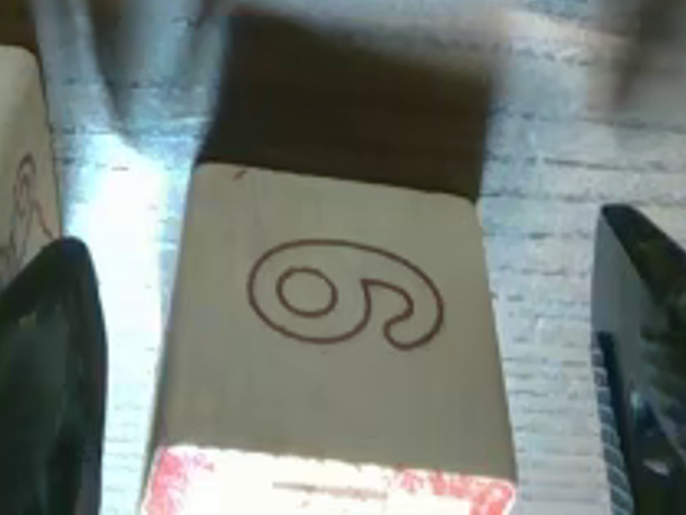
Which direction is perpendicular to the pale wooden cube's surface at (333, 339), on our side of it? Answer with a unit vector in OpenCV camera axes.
(0.17, -0.66, -0.73)
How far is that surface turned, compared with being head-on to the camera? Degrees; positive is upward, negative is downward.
38
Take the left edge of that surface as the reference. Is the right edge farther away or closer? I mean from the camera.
farther away
